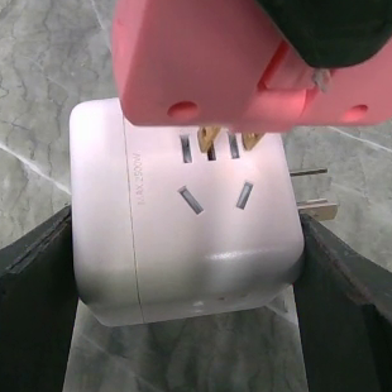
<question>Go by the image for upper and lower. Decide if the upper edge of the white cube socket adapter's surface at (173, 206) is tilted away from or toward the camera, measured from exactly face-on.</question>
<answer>Away</answer>
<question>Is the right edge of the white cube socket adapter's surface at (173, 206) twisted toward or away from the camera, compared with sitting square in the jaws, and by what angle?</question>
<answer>Away by 5 deg</answer>
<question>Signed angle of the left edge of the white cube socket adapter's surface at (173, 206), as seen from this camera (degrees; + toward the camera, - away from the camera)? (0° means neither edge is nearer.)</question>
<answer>1</answer>
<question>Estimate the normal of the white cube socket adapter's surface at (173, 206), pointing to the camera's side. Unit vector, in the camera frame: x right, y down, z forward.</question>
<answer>(0.05, -0.34, -0.94)</answer>
